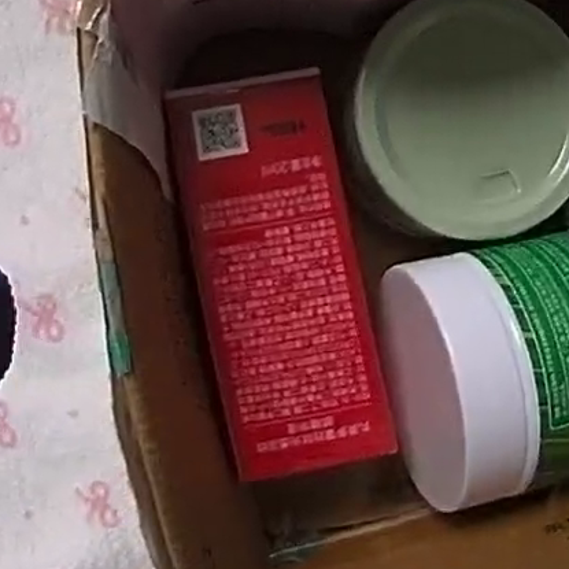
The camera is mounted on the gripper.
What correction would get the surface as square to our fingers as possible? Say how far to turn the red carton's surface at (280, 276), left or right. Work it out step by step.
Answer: Normal (right, down, forward): [0.05, 0.04, -1.00]
Fingers: [0.08, -0.54, 0.84]
Result: Turn it left by 10 degrees
